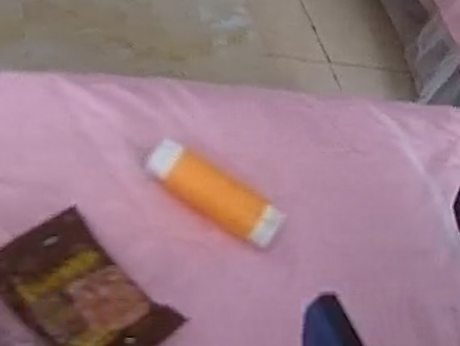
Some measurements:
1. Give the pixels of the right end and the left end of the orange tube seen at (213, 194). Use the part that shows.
(274, 238) and (151, 150)
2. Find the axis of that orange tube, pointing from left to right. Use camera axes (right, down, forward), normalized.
(0.81, 0.58, -0.02)
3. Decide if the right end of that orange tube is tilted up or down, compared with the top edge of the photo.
Down.
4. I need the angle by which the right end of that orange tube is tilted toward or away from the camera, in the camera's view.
Toward the camera by 1 deg.
